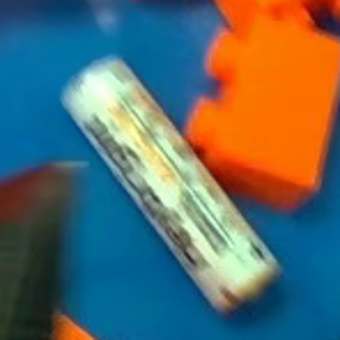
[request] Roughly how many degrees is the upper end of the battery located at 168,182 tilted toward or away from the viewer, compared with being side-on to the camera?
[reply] 5 degrees away
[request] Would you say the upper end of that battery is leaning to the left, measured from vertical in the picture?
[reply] yep
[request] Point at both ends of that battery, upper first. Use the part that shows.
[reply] 82,71 and 256,296
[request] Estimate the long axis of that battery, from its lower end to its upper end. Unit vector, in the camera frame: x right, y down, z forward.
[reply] x=-0.61, y=-0.79, z=0.10
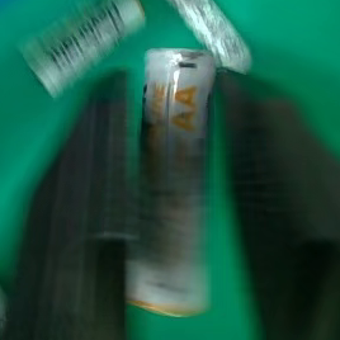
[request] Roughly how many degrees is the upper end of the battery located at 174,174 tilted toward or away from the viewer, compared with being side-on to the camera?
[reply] 1 degree toward
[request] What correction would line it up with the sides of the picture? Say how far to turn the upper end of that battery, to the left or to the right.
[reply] turn it 1 degree left
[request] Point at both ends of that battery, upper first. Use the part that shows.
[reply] 176,49 and 171,316
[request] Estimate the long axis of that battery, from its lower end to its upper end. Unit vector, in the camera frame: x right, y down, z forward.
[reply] x=0.04, y=-1.00, z=-0.02
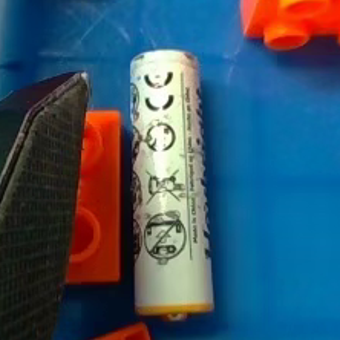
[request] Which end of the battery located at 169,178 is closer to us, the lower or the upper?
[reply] lower
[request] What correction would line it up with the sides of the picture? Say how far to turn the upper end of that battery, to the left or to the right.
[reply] turn it 2 degrees right
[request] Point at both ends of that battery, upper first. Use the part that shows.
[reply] 165,49 and 173,317
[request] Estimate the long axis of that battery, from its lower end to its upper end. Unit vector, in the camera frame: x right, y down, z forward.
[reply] x=-0.03, y=-0.99, z=0.15
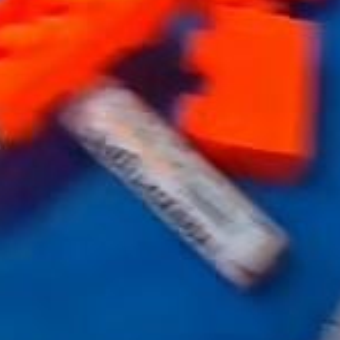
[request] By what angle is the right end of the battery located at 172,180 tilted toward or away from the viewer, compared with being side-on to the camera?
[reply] 9 degrees toward
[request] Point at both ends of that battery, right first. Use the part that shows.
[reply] 267,273 and 80,89
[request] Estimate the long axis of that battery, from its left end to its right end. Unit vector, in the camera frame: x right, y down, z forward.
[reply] x=0.71, y=0.69, z=-0.16
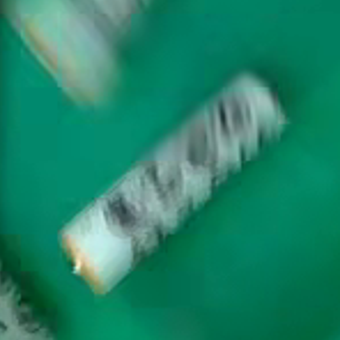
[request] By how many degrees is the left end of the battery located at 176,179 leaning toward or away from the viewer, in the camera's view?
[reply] 6 degrees toward
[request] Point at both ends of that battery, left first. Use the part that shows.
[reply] 78,275 and 268,88
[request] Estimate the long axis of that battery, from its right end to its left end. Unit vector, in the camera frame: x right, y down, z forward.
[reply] x=-0.73, y=0.68, z=-0.10
